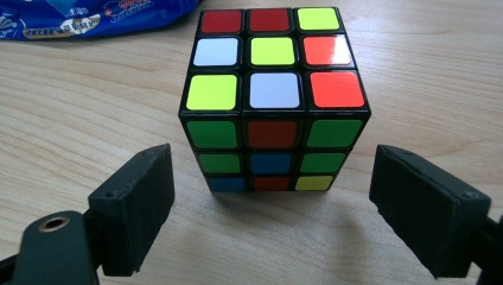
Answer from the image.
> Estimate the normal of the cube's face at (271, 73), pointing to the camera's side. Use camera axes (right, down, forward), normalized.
x=-0.03, y=-0.53, z=-0.85
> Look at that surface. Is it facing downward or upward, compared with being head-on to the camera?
Up
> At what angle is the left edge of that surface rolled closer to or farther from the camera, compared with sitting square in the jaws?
3° farther
